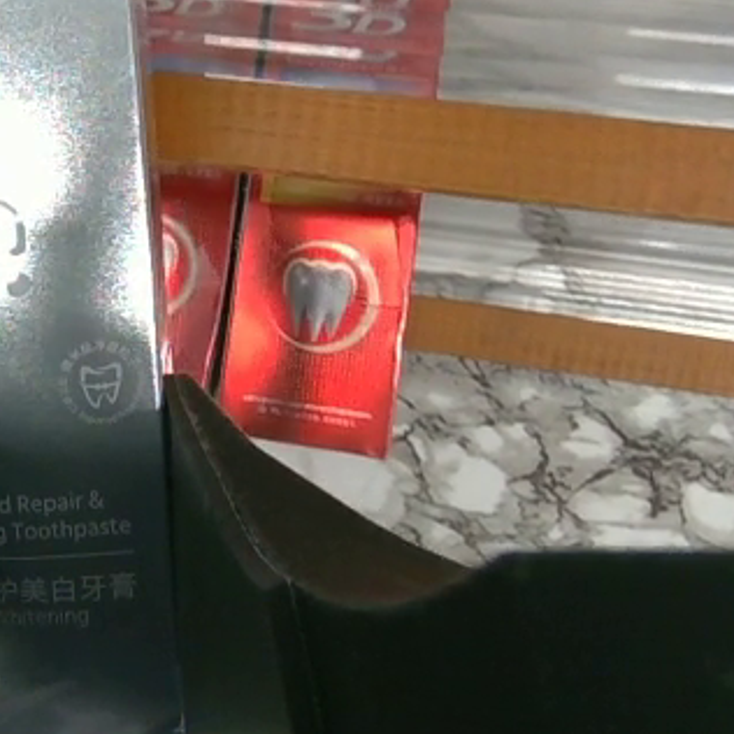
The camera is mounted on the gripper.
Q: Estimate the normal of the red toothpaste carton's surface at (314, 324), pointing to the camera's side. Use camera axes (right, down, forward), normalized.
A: x=0.11, y=0.07, z=-0.99
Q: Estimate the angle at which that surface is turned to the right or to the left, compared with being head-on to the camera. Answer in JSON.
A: {"direction": "right", "degrees": 3}
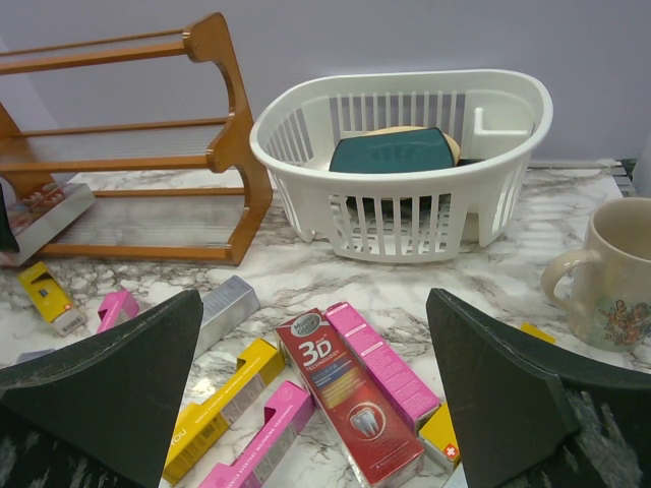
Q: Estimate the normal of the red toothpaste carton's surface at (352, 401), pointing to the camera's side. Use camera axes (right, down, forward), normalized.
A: x=-0.15, y=-0.77, z=-0.62
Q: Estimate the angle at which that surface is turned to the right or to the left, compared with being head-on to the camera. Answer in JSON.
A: {"direction": "left", "degrees": 7}
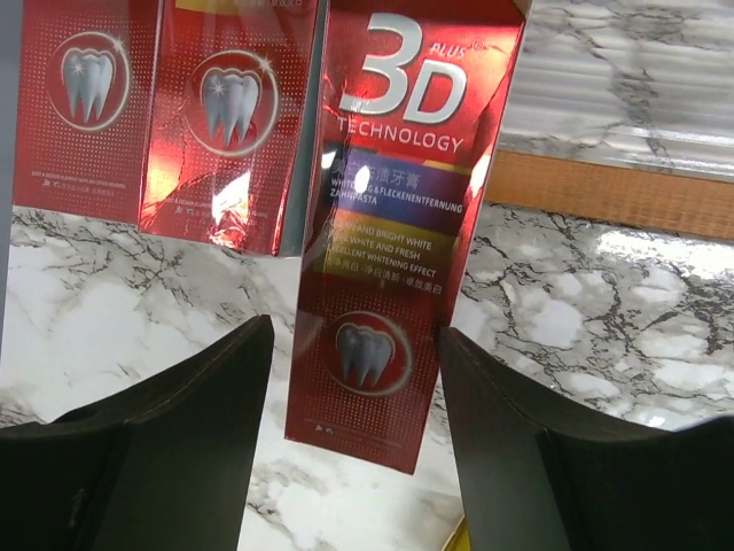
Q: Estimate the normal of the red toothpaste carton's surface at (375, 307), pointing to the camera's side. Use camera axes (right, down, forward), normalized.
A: x=-0.24, y=0.31, z=-0.92
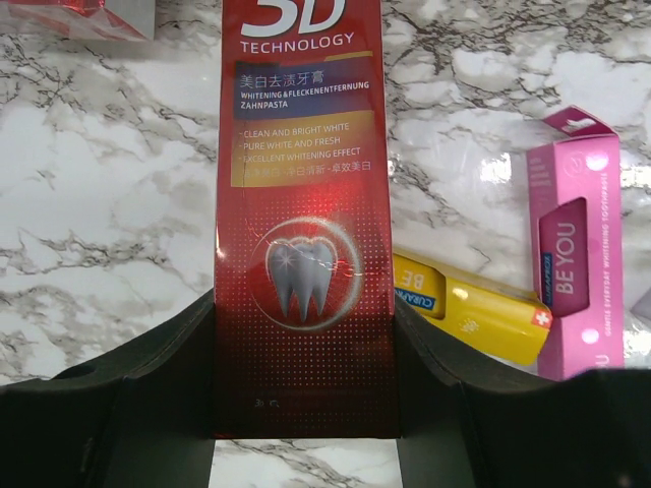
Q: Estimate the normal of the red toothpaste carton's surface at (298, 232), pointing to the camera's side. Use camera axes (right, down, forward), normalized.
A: x=-0.08, y=-0.17, z=-0.98
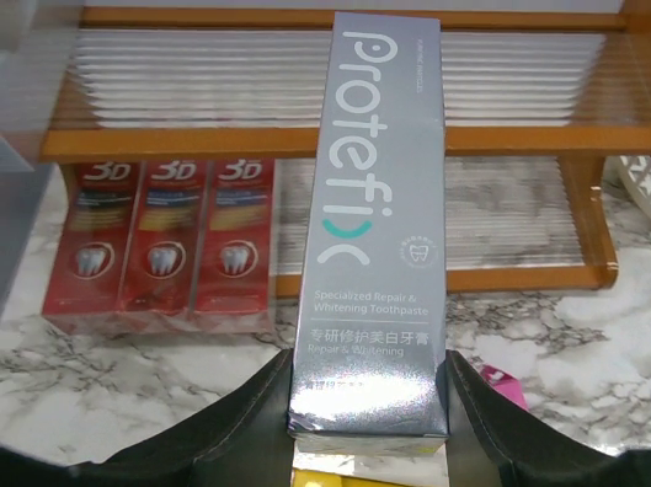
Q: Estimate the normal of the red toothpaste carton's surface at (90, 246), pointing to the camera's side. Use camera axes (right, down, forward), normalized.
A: x=-0.07, y=-0.55, z=-0.84
